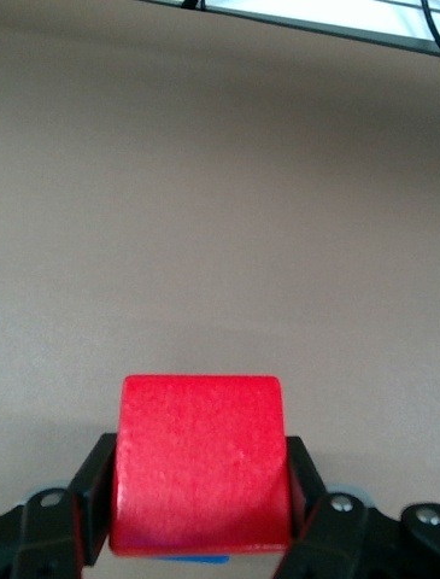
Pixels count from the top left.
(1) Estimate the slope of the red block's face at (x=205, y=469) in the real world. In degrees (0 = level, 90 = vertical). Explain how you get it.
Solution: Normal (right, down, forward): [0.06, -0.45, -0.89]
Up: [0.04, -0.32, -0.95]
Result: 8°
